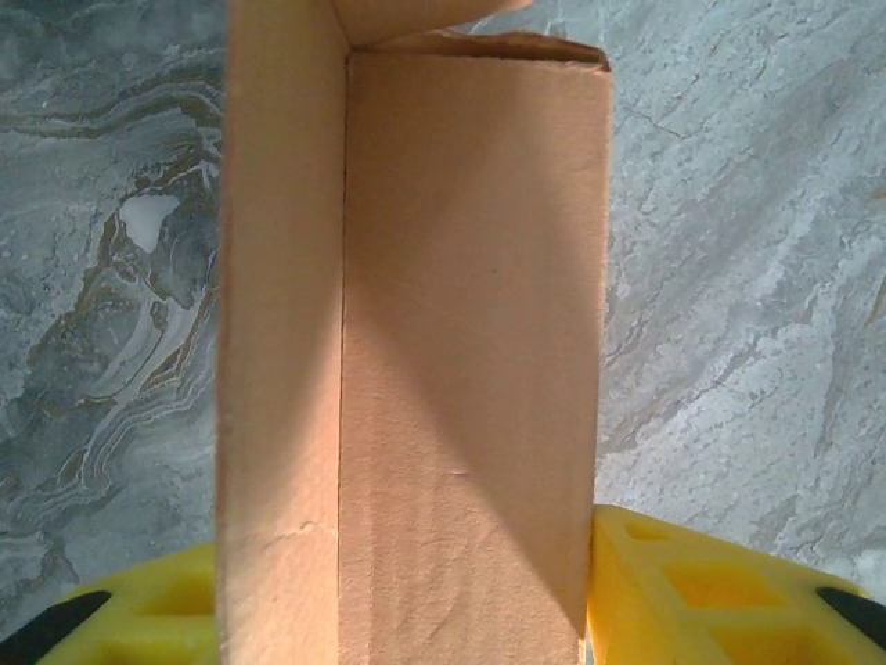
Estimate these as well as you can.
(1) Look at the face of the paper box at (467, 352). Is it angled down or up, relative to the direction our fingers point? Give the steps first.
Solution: Normal (right, down, forward): [-0.02, 0.05, -1.00]
Fingers: [0.02, -0.43, 0.90]
Result: up
